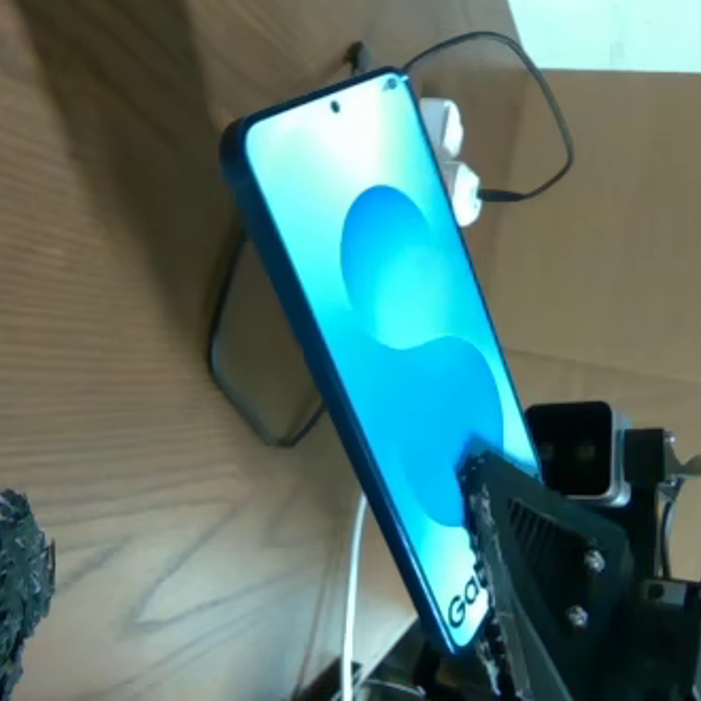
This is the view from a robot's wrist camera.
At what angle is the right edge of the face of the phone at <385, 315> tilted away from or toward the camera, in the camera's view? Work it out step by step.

Normal (right, down, forward): x=0.71, y=-0.06, z=-0.70
Result: away from the camera by 48°

